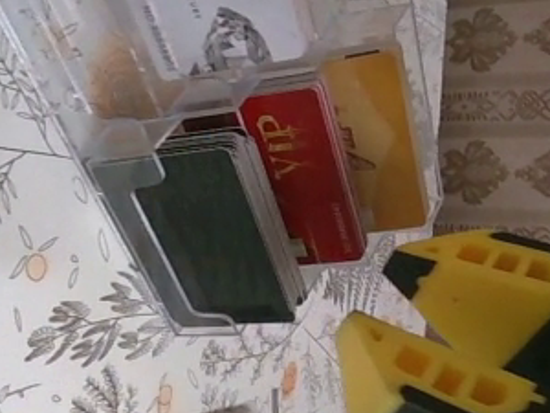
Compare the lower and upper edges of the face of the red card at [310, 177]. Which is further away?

Lower

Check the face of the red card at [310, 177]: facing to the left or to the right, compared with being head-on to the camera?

Left

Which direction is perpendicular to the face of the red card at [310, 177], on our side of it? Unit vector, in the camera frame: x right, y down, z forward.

(-0.17, 0.64, -0.75)

